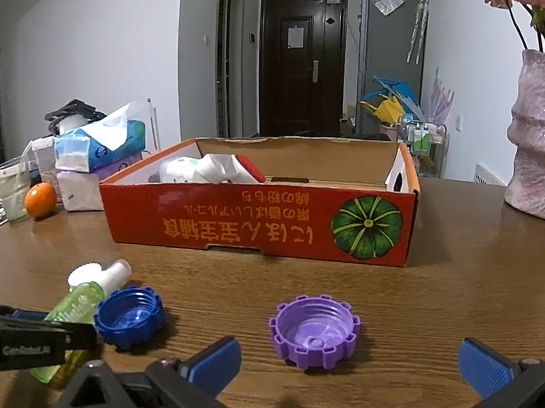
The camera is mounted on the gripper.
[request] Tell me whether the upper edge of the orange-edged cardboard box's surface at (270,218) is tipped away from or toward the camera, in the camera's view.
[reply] toward the camera
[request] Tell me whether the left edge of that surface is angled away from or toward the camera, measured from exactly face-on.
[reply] away from the camera
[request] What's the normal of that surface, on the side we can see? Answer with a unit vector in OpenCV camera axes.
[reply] [-0.28, 0.40, -0.87]
